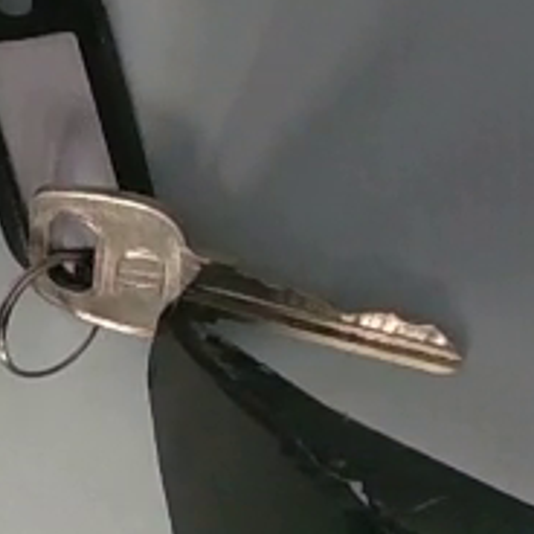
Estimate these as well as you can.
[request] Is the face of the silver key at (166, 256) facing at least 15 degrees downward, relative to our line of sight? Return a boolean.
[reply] true
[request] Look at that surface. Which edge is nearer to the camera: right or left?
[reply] right
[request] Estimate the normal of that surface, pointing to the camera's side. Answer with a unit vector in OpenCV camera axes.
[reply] [-0.15, 0.52, -0.84]
